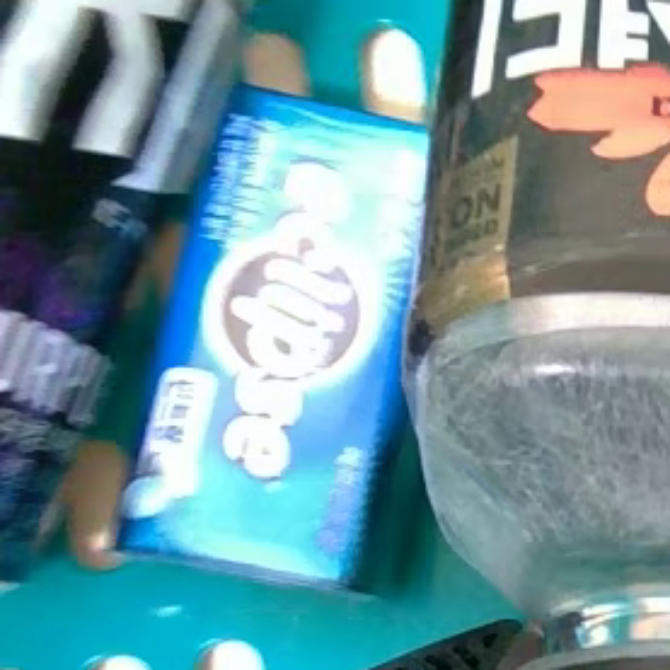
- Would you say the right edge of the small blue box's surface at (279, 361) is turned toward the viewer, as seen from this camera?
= Yes
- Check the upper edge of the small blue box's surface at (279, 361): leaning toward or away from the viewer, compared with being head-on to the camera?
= Away
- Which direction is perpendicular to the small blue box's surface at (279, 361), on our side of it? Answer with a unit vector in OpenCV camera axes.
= x=-0.22, y=-0.31, z=-0.92
